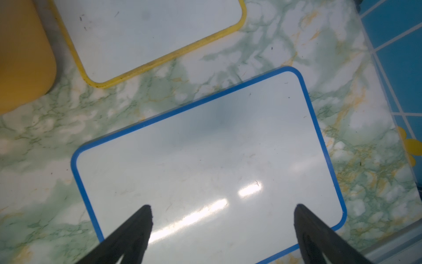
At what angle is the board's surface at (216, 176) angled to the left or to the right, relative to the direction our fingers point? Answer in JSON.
{"direction": "right", "degrees": 6}

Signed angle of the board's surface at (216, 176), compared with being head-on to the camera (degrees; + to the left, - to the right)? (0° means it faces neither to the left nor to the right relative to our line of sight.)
-5

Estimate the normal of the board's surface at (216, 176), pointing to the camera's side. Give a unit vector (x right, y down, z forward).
x=0.04, y=0.01, z=-1.00

